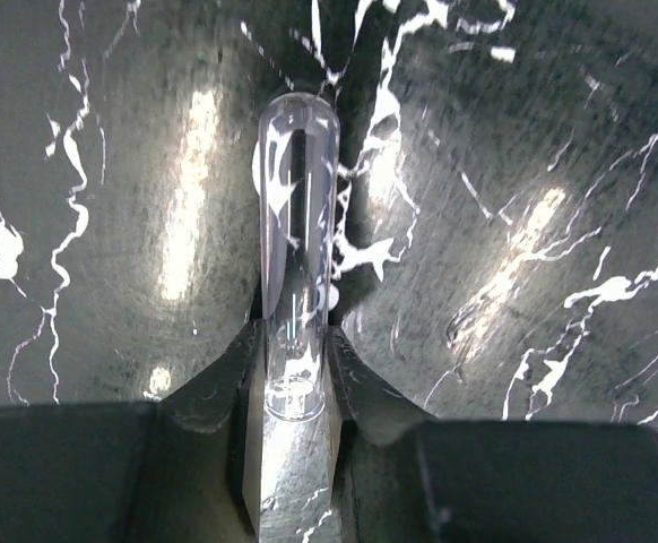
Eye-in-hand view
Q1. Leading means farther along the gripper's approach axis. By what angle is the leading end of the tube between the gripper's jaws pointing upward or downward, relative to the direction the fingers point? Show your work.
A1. Ends: upper [301, 93]; lower [291, 421]
Axis, lower to upper (right, down, forward): [0.06, -0.86, -0.51]
Fingers: [-0.03, -0.76, 0.65]
Result: 72 deg upward

